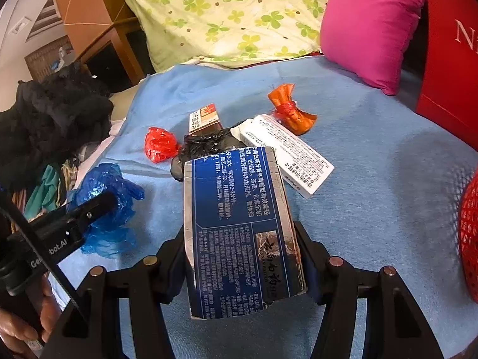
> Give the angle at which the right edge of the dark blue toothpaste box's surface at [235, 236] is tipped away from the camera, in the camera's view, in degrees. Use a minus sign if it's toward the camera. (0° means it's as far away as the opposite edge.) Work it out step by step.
Normal (right, down, forward): x=-0.07, y=-0.45, z=-0.89
Result: -5
